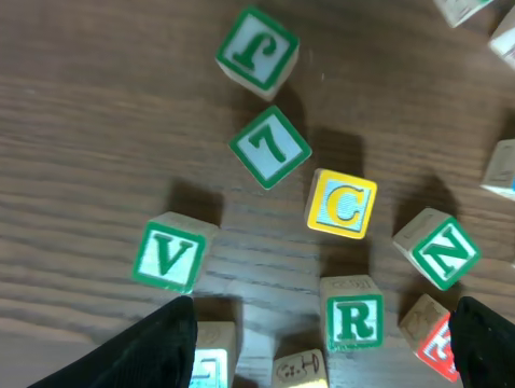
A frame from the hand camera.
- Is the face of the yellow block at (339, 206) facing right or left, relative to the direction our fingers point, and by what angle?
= 5 degrees right
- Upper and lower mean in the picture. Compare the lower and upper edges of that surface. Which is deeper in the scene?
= lower
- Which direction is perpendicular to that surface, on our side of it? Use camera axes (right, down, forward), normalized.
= [-0.10, 0.13, -0.99]
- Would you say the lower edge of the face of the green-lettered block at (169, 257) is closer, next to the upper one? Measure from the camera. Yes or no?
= no
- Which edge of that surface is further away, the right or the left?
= left
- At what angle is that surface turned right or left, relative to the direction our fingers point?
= 6 degrees right
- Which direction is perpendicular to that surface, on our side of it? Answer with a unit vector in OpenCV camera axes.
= [-0.08, 0.09, -0.99]
